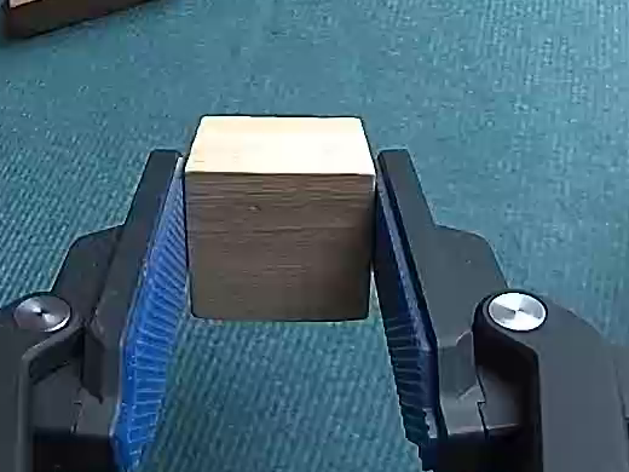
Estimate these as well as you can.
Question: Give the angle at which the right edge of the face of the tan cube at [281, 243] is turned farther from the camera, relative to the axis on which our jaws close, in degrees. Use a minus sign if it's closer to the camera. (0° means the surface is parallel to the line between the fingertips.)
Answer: 2

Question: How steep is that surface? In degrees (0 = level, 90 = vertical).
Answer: 55 degrees

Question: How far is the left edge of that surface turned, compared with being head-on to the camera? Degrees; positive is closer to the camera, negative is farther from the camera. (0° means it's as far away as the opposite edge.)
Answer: 2

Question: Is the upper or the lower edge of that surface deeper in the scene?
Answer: The lower edge

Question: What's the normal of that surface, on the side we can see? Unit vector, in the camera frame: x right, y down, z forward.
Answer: [0.08, 0.47, -0.88]

